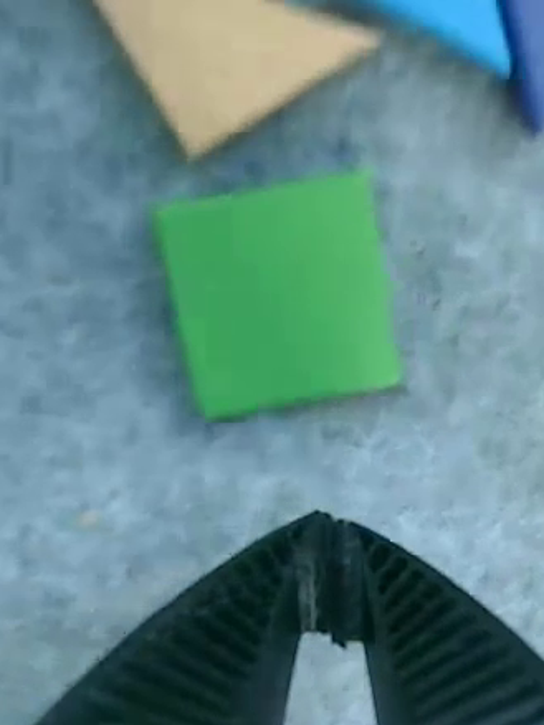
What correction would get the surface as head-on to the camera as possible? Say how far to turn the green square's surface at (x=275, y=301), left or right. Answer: turn it right by 3°
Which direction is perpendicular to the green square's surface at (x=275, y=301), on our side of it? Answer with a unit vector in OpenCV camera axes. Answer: [-0.06, 0.22, -0.97]
